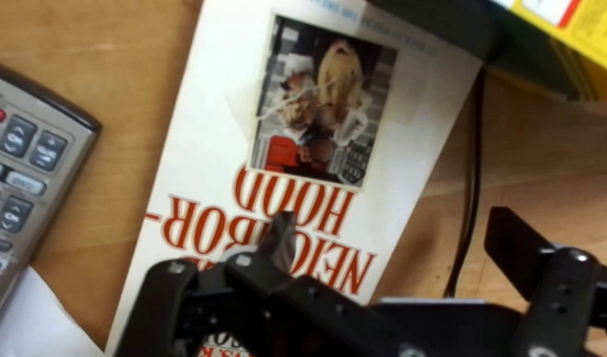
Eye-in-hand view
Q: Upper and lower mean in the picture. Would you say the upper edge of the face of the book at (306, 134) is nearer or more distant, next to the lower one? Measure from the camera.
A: nearer
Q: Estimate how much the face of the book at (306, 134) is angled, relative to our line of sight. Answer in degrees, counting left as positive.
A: -7
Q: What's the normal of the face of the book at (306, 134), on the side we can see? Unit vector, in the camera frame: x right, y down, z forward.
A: (0.12, 0.29, -0.95)
